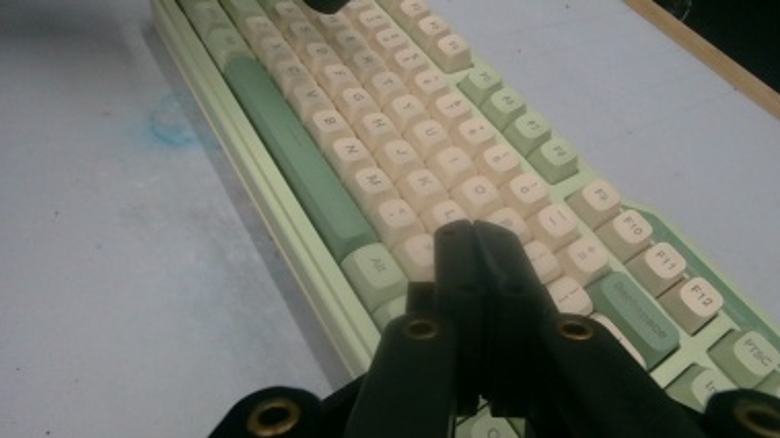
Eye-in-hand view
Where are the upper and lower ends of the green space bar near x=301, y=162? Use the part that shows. x=233, y=59 and x=359, y=251
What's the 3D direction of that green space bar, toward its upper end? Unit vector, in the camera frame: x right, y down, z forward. x=-0.51, y=-0.72, z=0.47
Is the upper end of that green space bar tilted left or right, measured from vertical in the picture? left
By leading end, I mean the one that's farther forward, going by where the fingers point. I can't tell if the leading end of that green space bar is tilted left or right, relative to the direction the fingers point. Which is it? left
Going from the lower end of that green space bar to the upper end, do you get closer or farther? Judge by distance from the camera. farther
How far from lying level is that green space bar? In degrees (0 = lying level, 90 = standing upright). 0°
